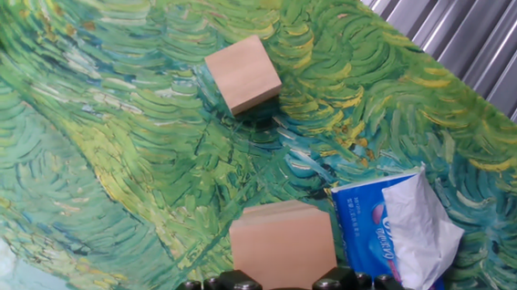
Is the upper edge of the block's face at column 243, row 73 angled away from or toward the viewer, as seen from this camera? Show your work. Normal (right, down, forward): [0.01, -0.07, -1.00]
Result: Away
